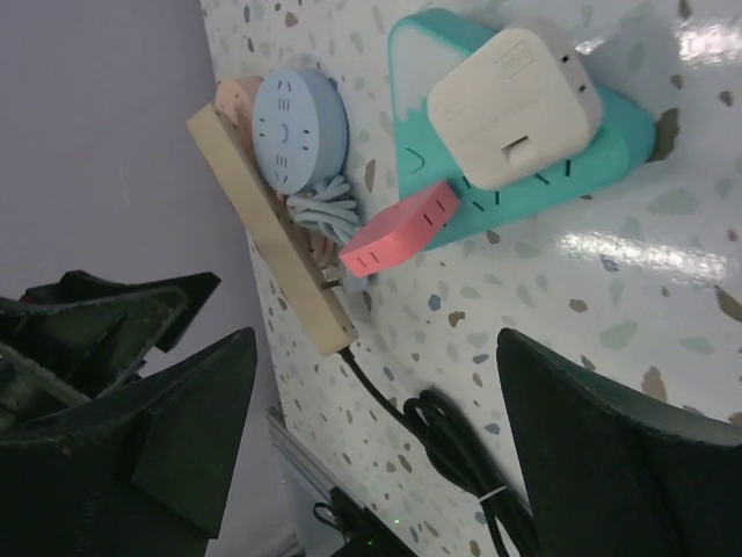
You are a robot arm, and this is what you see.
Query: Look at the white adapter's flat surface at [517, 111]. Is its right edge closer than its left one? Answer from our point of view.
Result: Yep
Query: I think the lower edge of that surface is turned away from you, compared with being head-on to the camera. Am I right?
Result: Yep
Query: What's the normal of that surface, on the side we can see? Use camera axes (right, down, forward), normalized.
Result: (-0.62, 0.59, -0.51)
